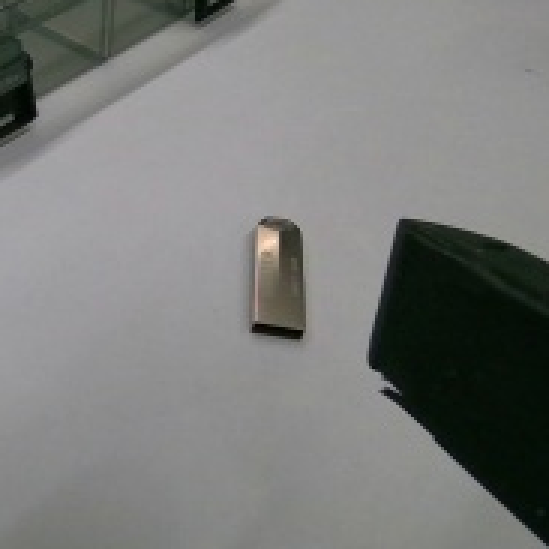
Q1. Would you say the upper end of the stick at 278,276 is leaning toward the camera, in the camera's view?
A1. No.

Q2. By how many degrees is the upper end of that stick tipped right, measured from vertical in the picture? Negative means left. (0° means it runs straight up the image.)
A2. -2

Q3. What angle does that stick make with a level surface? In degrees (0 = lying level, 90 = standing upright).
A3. 1°.

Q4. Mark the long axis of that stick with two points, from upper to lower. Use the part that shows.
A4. 276,217 and 280,336

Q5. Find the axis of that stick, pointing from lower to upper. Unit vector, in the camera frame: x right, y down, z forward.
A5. [-0.01, -0.75, 0.66]

